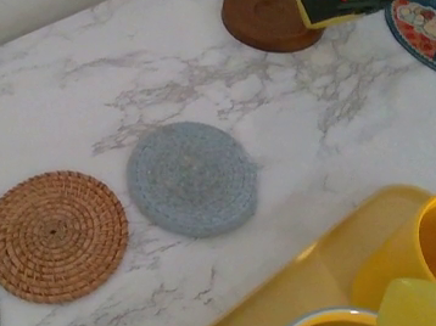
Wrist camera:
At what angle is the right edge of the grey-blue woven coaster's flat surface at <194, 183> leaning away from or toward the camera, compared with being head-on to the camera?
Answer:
7° away
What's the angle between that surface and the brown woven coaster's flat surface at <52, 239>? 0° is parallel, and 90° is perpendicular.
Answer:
0°
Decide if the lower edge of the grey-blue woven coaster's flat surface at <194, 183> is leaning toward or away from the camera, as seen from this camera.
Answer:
toward
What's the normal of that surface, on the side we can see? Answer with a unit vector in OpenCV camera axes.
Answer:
(0.15, -0.58, -0.80)
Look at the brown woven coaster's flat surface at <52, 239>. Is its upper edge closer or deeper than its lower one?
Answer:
deeper
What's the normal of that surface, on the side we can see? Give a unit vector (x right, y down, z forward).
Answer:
(0.14, -0.57, -0.81)
